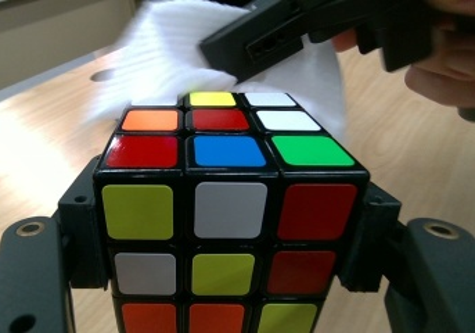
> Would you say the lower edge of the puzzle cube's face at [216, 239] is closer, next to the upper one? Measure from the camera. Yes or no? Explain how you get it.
Normal (right, down, forward): x=0.14, y=0.43, z=-0.89
Result: No.
